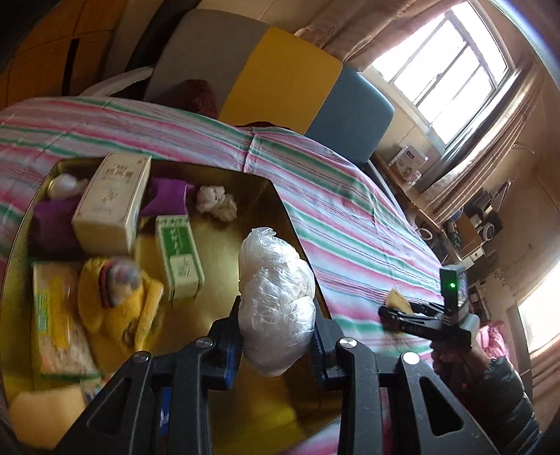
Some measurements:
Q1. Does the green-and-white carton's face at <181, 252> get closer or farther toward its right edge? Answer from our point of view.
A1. Farther.

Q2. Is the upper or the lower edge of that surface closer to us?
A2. The lower edge.

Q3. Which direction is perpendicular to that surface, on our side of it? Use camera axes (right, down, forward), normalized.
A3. x=0.48, y=-0.60, z=-0.64

